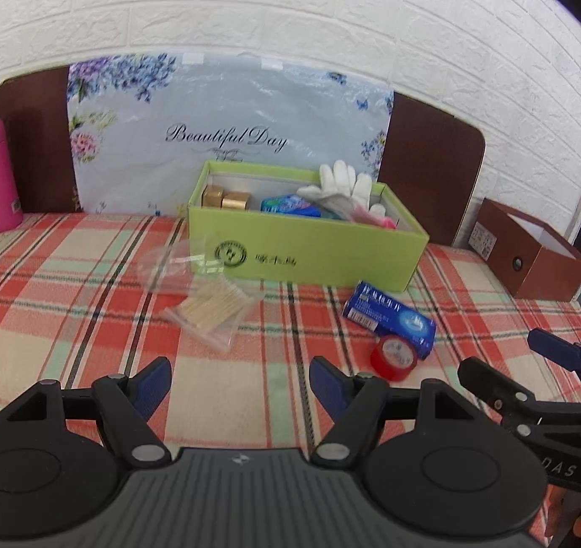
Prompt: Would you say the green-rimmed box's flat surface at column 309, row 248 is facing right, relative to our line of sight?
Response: yes

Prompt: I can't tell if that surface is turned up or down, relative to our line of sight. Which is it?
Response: down

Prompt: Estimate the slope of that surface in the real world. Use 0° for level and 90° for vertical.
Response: 88 degrees

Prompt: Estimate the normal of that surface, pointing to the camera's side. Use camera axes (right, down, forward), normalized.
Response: x=0.08, y=0.64, z=-0.76

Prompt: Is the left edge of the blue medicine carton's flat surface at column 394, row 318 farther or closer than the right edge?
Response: closer

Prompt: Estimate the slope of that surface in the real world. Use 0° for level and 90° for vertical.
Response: 2 degrees

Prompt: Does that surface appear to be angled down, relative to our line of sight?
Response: no

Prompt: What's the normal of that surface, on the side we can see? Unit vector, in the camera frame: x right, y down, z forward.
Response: x=0.22, y=-0.76, z=-0.61

